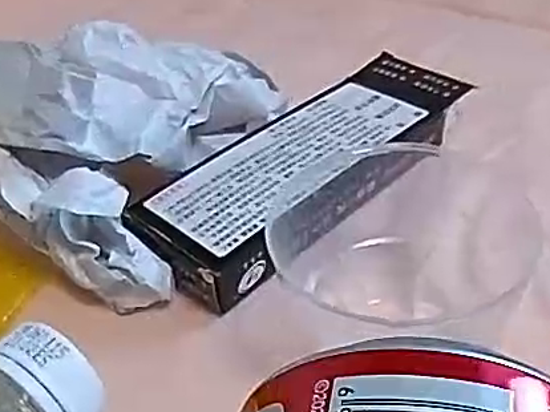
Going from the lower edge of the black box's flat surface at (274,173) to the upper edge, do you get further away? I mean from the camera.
Yes.
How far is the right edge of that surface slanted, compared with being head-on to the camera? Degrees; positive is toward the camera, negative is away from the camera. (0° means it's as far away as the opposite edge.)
5
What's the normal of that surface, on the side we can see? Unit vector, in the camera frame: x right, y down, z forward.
[-0.06, -0.77, -0.63]
